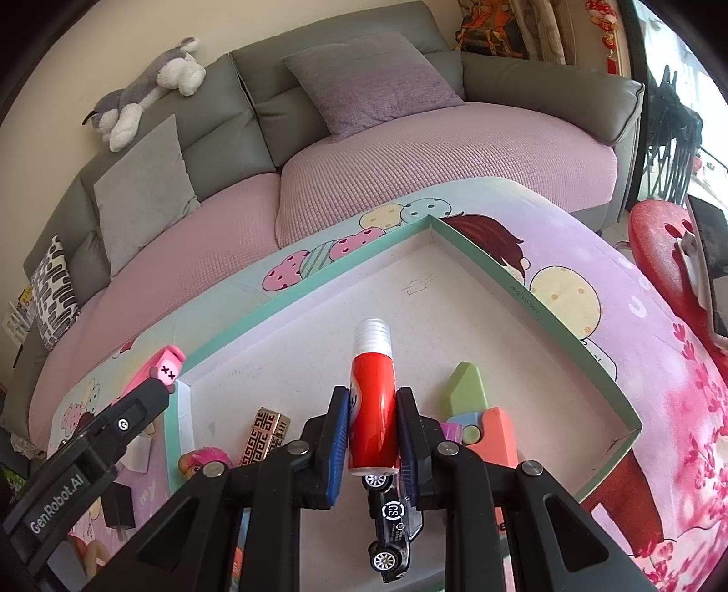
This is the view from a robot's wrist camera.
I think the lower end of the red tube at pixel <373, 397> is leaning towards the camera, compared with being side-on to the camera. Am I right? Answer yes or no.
Yes.
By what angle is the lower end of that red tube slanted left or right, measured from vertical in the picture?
1 deg right.
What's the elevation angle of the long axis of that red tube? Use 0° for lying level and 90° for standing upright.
4 deg.
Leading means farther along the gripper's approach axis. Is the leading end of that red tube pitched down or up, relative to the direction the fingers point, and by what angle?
34 deg up.
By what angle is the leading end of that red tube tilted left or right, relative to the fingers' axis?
0 deg.
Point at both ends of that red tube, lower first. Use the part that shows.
<374, 475> and <372, 318>
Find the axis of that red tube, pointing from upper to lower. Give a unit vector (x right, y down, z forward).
[-0.01, 0.69, -0.73]
